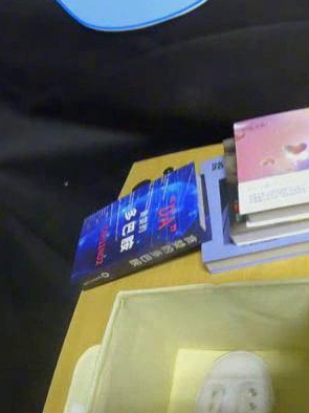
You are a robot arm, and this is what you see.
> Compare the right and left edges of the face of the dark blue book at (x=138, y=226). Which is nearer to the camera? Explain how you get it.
Normal (right, down, forward): x=-0.61, y=-0.57, z=-0.54
Result: right
